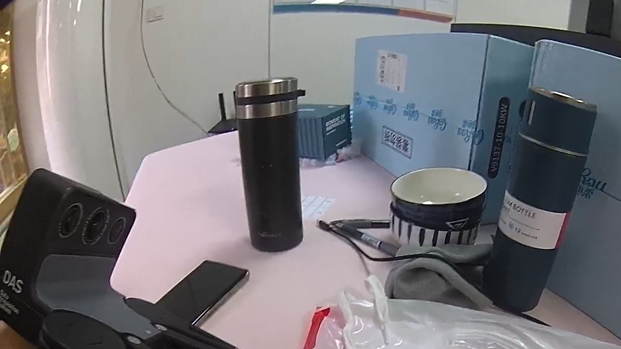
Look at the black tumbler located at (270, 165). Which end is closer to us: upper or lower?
Upper
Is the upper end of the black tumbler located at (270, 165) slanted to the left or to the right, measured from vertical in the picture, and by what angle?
5° left
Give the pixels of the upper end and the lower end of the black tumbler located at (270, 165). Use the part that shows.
(264, 79) and (279, 252)
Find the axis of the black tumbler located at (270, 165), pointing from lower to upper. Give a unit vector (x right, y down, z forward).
(-0.06, -0.95, -0.30)
